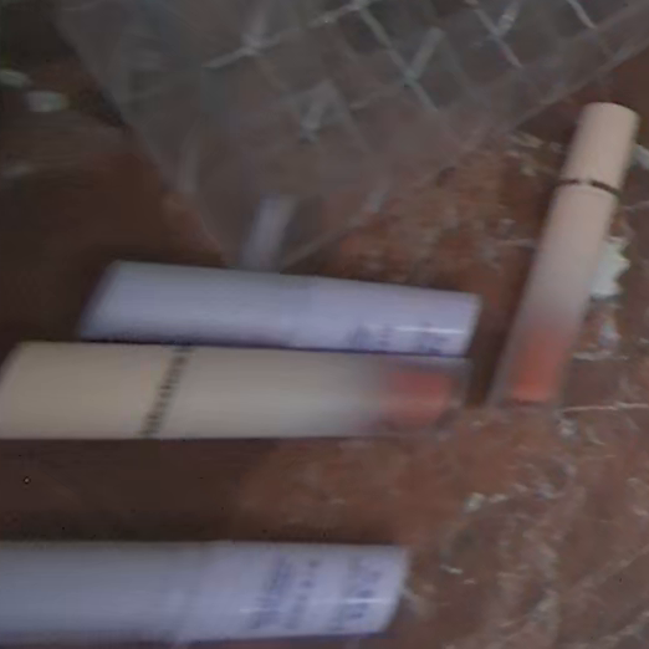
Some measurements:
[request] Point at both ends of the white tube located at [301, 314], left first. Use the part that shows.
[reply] [89, 300] and [475, 325]
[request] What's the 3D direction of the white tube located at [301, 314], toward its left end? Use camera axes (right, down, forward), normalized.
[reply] x=-0.98, y=-0.21, z=-0.03
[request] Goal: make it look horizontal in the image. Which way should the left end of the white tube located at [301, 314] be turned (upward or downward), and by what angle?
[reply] Turn it downward by 4 deg
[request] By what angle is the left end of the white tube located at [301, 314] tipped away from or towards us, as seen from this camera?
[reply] 0 deg
